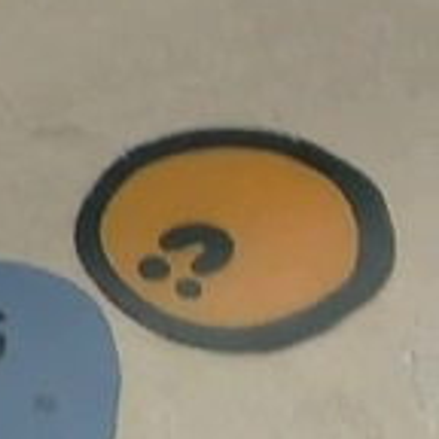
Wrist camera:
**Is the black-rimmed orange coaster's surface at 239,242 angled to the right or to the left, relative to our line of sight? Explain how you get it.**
Normal (right, down, forward): (0.18, -0.46, -0.87)
Result: To the right

